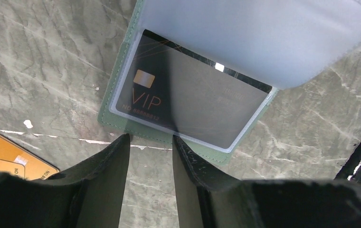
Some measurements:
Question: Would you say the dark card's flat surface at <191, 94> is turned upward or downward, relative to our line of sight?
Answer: Down.

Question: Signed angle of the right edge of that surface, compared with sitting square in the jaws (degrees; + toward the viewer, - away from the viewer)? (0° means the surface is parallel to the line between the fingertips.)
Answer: 1

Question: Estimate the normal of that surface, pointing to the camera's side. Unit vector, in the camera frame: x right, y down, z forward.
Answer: (0.06, 0.51, -0.86)

